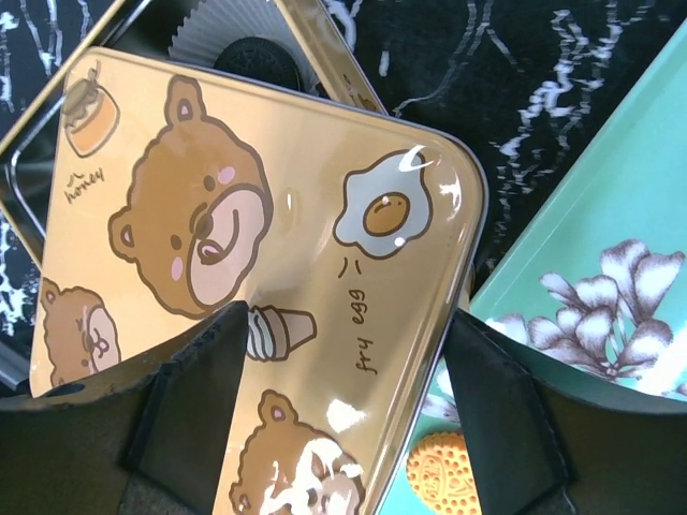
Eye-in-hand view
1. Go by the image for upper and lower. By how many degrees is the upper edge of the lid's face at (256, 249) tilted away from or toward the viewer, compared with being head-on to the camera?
4 deg toward
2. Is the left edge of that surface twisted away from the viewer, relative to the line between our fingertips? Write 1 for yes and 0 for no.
1
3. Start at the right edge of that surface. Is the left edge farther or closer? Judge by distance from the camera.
farther
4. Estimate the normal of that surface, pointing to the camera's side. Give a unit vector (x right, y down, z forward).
x=-0.43, y=0.07, z=-0.90
